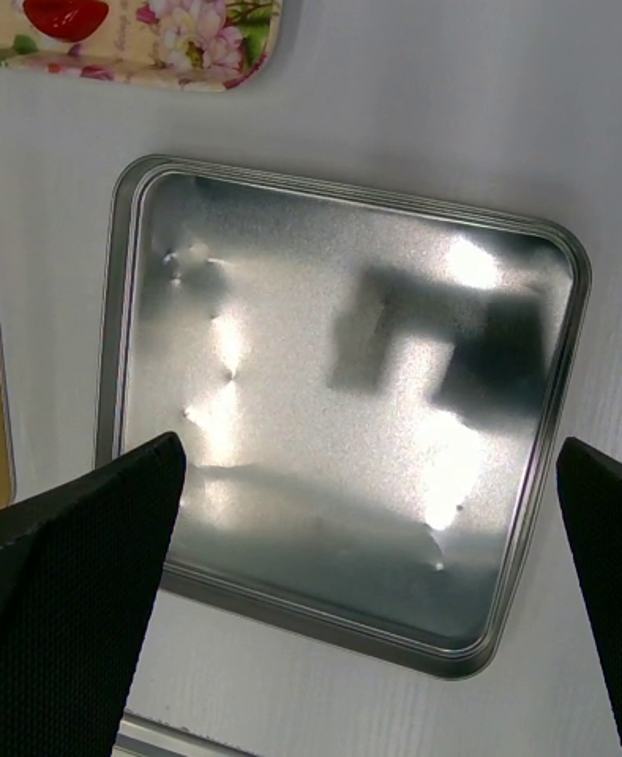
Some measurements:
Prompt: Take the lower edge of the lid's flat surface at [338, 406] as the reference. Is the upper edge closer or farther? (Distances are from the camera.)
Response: closer

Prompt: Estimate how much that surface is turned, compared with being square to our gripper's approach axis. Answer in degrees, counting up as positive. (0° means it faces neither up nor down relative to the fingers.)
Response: 38

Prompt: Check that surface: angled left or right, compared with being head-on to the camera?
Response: left

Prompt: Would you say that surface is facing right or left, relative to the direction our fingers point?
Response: left

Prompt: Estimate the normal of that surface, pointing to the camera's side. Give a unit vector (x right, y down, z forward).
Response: [-0.33, 0.20, -0.92]

